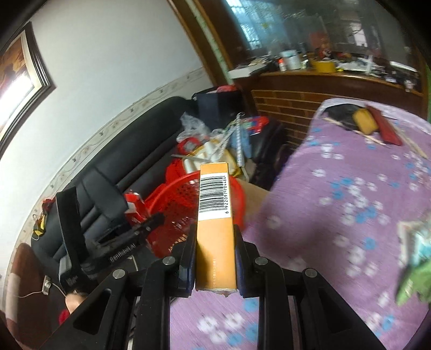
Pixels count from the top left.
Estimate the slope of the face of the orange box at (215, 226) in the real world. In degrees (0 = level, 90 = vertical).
15 degrees.
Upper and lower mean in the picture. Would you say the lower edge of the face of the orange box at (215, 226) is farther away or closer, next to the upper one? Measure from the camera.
Closer.
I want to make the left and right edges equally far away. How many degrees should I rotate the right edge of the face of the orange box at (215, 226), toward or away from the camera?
Turn it 6 degrees away from the camera.
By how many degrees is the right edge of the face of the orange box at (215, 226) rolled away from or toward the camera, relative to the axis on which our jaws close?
6 degrees toward.
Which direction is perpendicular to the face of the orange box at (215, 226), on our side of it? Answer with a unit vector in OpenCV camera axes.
[-0.09, -0.70, -0.71]
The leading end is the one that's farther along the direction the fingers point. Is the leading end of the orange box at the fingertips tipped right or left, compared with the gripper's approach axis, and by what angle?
1 degree left.
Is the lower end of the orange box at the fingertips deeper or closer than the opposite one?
Closer.
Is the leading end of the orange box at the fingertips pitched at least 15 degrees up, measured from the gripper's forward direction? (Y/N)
Y
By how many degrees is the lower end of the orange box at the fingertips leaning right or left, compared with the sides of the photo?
1 degree right.
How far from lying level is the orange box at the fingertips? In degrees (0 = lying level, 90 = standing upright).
4 degrees.
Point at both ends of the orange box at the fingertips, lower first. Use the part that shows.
(216, 296) and (213, 162)
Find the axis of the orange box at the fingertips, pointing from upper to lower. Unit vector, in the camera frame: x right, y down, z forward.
[0.03, 0.71, -0.71]
